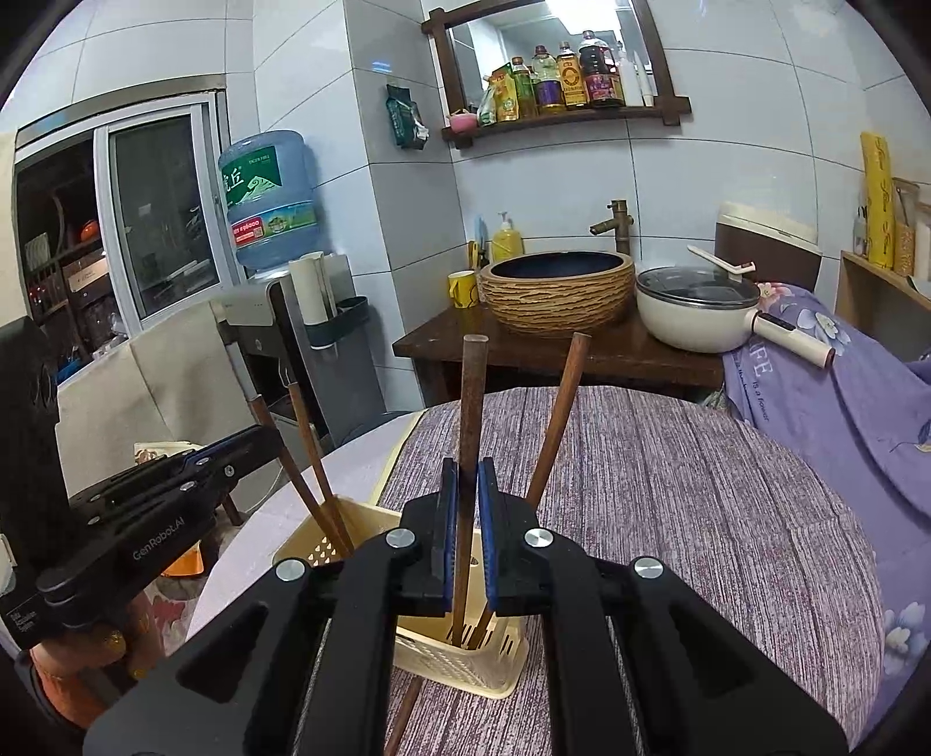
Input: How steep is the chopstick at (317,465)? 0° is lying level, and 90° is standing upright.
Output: 67°
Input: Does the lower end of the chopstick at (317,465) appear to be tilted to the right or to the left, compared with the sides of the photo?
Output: right
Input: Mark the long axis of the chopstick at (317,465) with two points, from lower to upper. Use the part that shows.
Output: (347,546) and (293,382)
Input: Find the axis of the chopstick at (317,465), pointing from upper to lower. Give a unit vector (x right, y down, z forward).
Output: (0.24, 0.97, 0.07)
